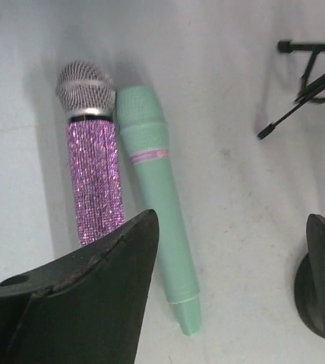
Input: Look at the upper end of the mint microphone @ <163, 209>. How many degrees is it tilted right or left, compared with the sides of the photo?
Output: 13° left
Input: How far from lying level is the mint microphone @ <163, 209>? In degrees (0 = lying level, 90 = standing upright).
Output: 4°
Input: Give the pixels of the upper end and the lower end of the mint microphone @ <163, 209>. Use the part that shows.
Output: <134, 86> and <194, 335>
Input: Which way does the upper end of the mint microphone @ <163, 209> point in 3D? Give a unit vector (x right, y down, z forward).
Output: x=-0.23, y=-0.97, z=0.03
